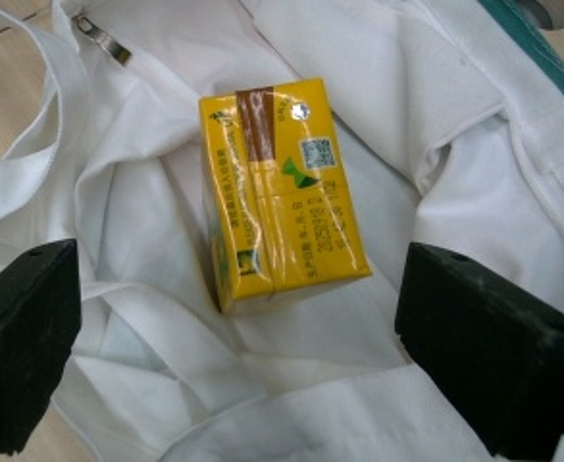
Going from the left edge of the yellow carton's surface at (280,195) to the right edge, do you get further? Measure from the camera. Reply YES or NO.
YES
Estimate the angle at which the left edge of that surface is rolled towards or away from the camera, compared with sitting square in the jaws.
2 degrees away from the camera.
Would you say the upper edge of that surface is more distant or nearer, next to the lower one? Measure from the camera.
More distant.
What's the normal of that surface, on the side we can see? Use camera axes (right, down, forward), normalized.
(0.17, -0.21, -0.96)
